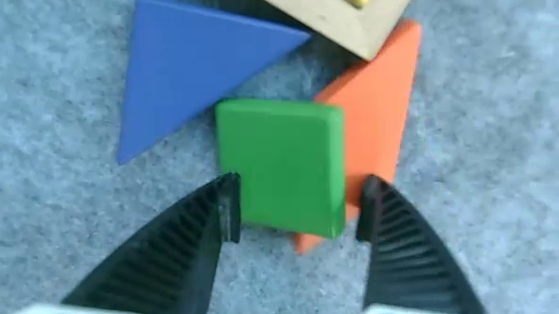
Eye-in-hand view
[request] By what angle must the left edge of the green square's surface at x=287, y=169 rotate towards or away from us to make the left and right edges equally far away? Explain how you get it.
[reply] Normal (right, down, forward): x=-0.44, y=0.40, z=-0.81
Result: Turn it towards us by 28 deg.
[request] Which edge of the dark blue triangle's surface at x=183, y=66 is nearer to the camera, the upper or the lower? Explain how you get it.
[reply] Normal (right, down, forward): x=-0.02, y=0.36, z=-0.93
Result: Upper.
